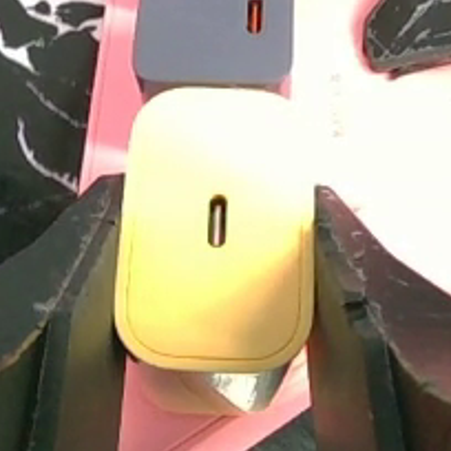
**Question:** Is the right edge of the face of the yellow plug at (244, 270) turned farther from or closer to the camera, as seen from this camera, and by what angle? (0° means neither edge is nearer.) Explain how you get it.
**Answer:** Normal (right, down, forward): x=-0.04, y=-0.26, z=-0.96
Result: 1 degree closer.

